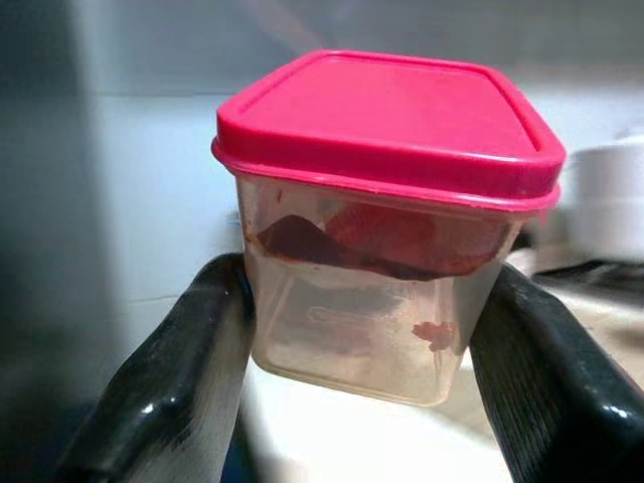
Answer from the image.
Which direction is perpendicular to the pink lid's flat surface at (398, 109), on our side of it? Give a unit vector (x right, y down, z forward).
(0.06, -0.85, -0.53)
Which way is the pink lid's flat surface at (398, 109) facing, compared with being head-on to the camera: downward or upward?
Upward
